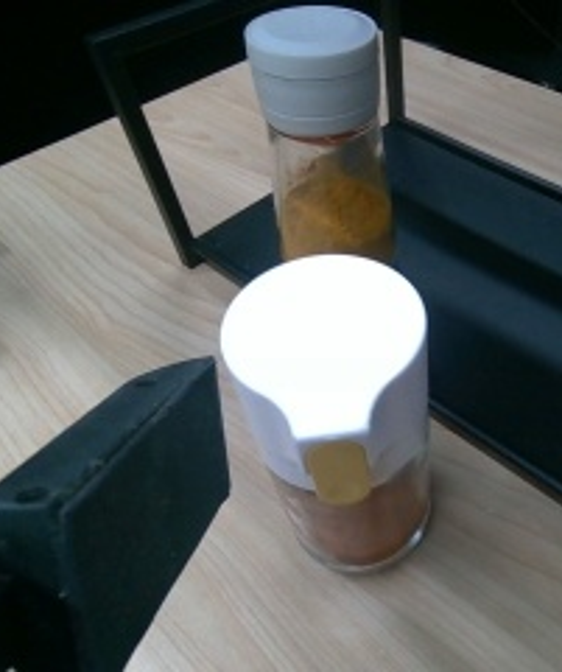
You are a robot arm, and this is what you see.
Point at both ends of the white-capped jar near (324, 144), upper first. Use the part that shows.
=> (311, 6) and (336, 267)
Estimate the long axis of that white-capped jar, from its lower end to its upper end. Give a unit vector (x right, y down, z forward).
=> (-0.14, -0.67, -0.73)
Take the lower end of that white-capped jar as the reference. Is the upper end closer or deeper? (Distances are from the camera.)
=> closer
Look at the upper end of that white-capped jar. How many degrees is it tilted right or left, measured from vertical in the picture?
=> 5° left
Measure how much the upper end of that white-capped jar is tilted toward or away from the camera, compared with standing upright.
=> 0°
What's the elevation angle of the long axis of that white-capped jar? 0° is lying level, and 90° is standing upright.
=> 88°
